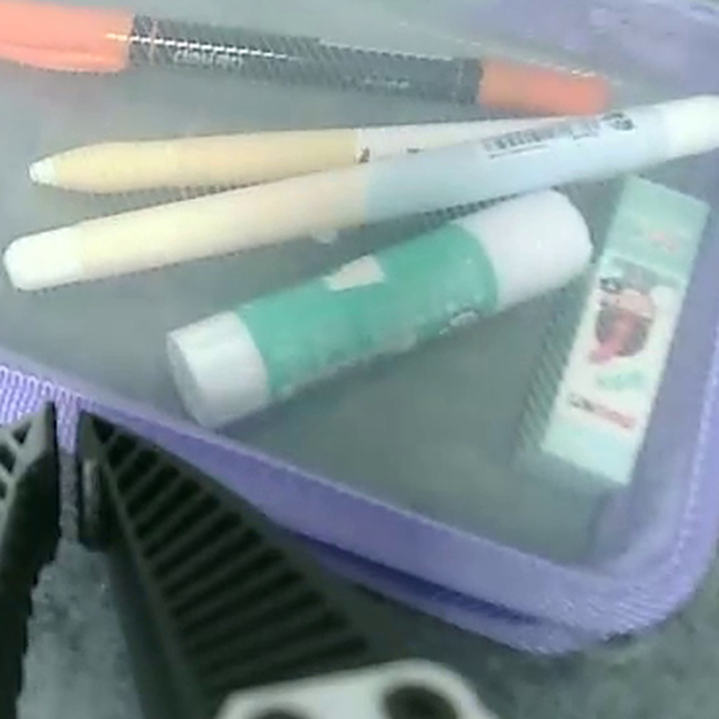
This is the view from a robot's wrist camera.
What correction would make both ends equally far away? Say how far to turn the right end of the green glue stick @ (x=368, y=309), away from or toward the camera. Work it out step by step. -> Ends: right (x=583, y=220); left (x=177, y=388)
Axis, left to right (right, down, forward): x=0.86, y=-0.38, z=0.33
Result: Turn it toward the camera by 22 deg
